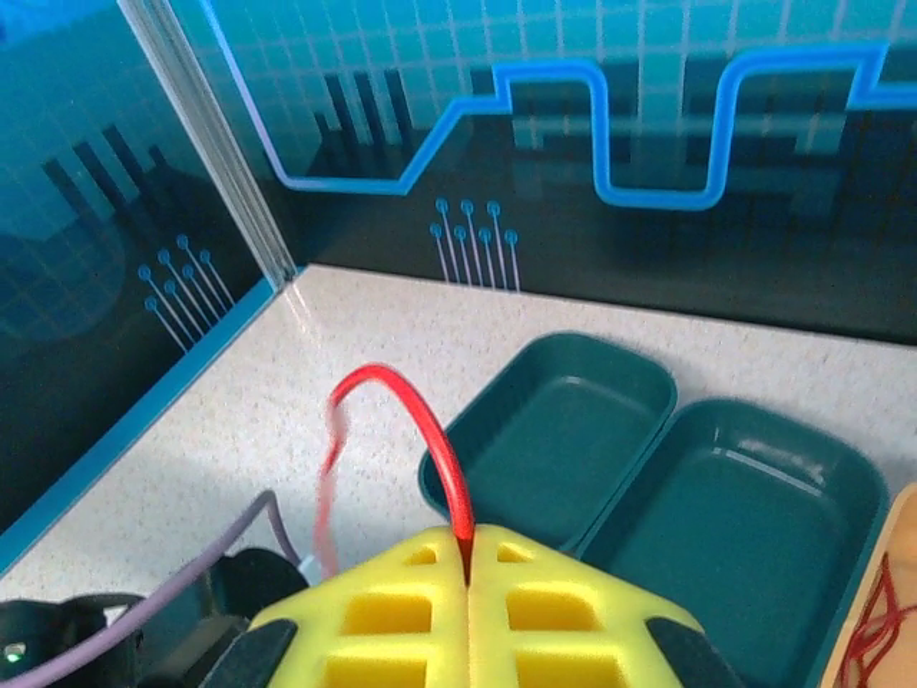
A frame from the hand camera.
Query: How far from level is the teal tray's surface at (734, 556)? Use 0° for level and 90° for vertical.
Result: 1°
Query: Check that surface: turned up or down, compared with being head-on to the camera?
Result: up
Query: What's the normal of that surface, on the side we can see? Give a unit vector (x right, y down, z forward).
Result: (-0.20, -0.71, -0.67)
